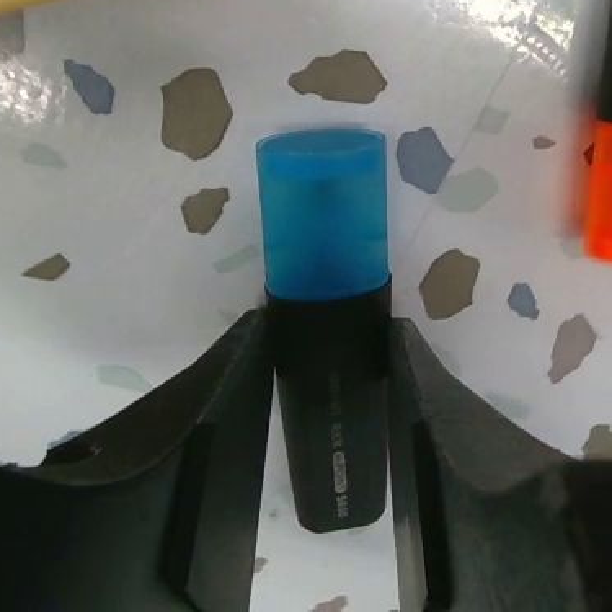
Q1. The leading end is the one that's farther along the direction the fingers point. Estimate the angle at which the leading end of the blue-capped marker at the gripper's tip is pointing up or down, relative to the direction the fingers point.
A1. Up by 65°

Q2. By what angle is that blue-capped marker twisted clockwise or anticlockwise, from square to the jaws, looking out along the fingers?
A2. Anticlockwise by 2°

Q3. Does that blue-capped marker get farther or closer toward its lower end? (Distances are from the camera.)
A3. Farther

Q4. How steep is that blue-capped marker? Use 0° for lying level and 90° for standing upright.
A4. 0°

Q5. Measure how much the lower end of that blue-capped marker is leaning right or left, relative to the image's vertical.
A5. Right by 3°

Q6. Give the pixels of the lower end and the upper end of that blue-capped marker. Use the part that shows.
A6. (340, 530) and (320, 130)

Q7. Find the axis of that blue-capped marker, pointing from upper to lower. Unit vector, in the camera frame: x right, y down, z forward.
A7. [0.06, 0.86, 0.51]

